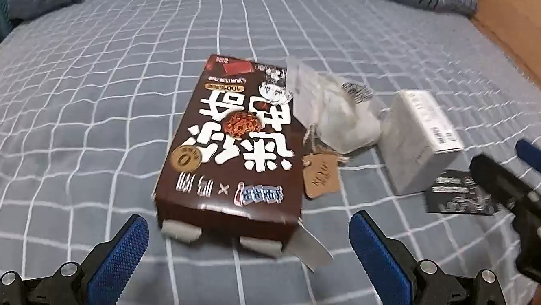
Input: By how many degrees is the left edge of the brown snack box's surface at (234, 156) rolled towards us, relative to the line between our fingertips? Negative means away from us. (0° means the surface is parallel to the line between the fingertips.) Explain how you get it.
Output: Normal (right, down, forward): (0.17, -0.56, -0.81)
Line between the fingertips: (0.99, 0.01, 0.11)
Result: 5
